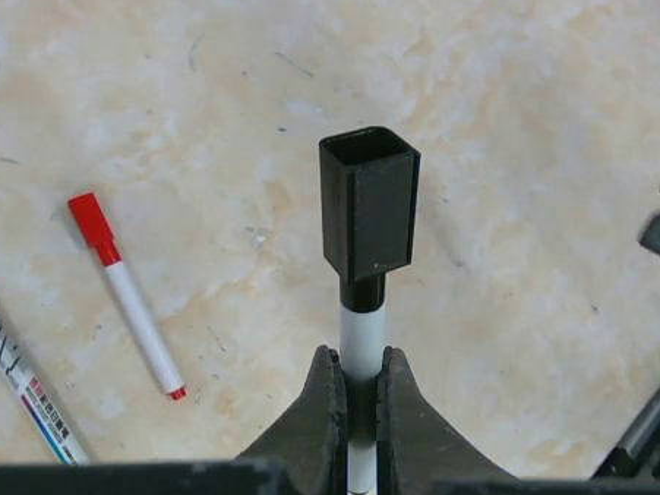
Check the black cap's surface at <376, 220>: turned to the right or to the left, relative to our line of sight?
right

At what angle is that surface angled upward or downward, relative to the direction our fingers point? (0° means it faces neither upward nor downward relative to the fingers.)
up by 6 deg

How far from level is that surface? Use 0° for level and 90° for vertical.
42 deg

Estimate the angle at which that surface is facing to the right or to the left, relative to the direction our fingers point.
right by 26 deg

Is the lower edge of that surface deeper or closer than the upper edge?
deeper

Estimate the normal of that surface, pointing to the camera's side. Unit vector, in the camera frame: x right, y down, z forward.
[0.39, 0.57, -0.73]

